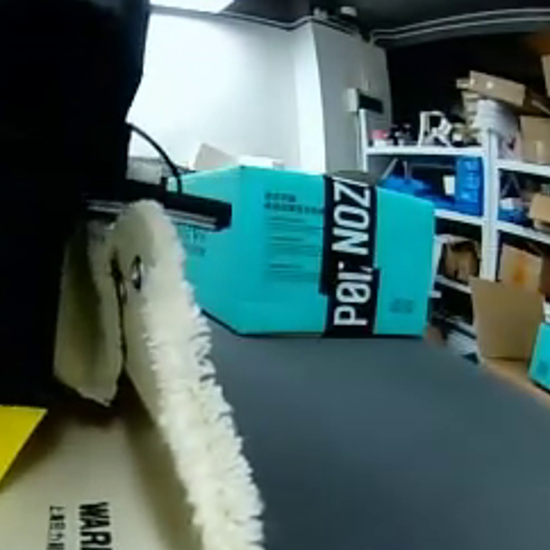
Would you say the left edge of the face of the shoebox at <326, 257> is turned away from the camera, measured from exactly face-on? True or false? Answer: False
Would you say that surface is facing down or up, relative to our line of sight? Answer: Down
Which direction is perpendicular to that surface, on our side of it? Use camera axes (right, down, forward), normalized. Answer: [0.45, 0.17, -0.88]
